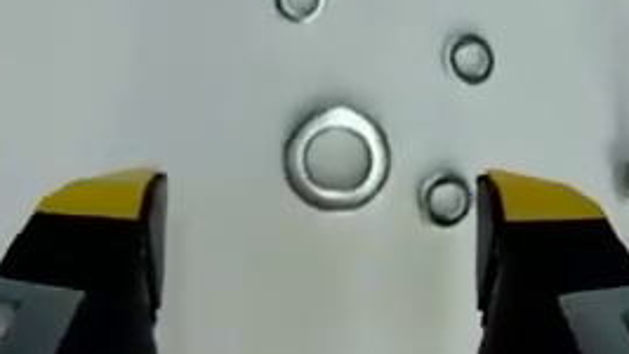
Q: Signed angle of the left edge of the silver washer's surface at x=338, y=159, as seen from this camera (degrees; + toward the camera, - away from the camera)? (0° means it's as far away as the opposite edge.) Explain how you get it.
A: Normal (right, down, forward): [0.01, -0.01, -1.00]
Result: 3
